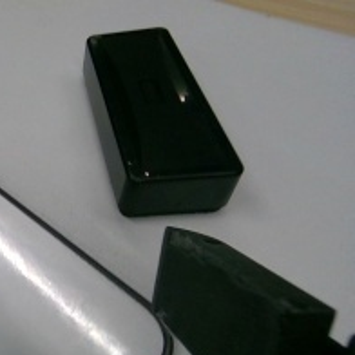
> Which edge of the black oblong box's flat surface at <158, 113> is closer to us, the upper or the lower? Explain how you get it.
Normal (right, down, forward): (0.21, -0.66, -0.72)
Result: The lower edge.
